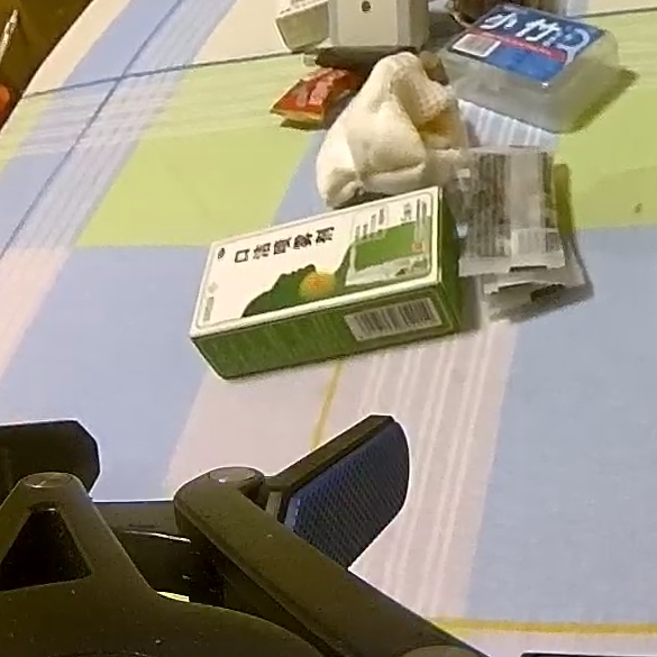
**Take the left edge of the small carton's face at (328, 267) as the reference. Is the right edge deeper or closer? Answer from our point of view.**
Closer

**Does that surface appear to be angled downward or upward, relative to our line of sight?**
Up

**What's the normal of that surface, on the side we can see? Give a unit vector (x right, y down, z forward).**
(-0.41, -0.59, -0.70)

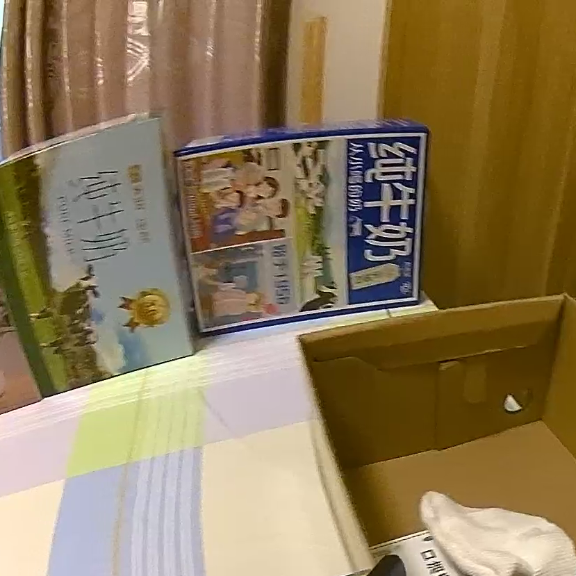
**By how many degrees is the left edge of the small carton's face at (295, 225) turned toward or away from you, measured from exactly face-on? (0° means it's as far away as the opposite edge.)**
4 degrees toward

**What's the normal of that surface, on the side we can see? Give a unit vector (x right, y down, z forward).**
(0.06, 0.38, -0.92)

